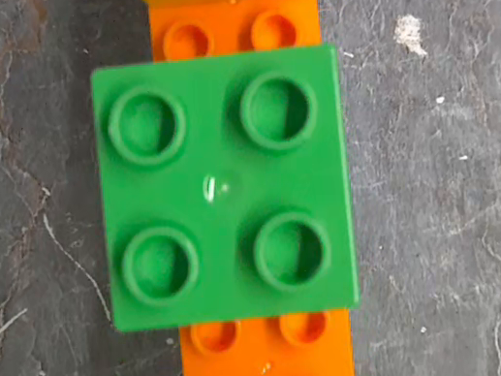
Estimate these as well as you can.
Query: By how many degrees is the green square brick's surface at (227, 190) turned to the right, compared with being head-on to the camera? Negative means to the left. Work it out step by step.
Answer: Normal (right, down, forward): x=-0.07, y=0.04, z=-1.00
Result: -6
